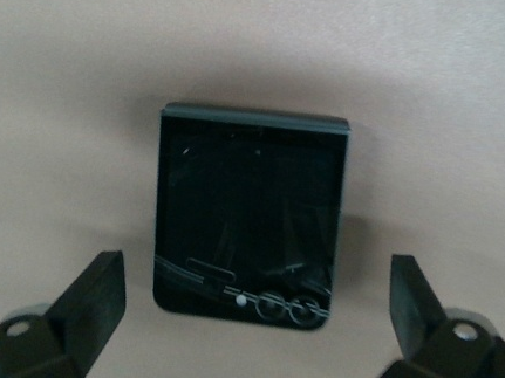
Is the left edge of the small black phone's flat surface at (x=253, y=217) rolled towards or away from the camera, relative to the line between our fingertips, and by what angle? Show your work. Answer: Normal (right, down, forward): (-0.15, 0.29, -0.95)
Line between the fingertips: (1.00, -0.01, -0.08)
Result: 5 deg away
